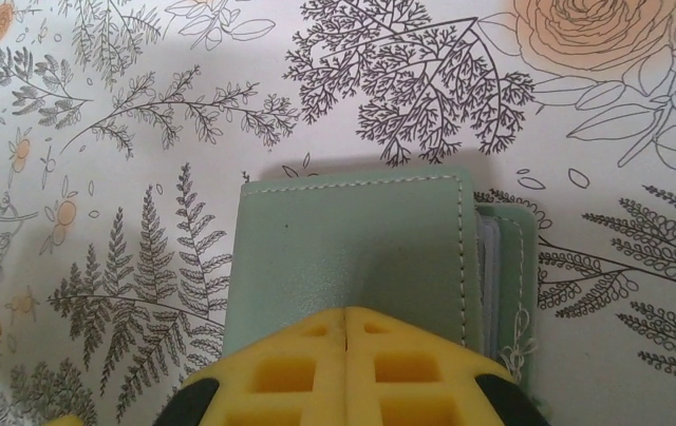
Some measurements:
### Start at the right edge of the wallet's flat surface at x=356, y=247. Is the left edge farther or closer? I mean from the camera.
Farther.

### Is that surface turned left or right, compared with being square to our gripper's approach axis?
Left.

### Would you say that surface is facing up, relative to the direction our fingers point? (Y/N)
Y

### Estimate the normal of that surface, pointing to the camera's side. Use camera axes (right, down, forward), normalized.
(-0.40, -0.12, -0.91)

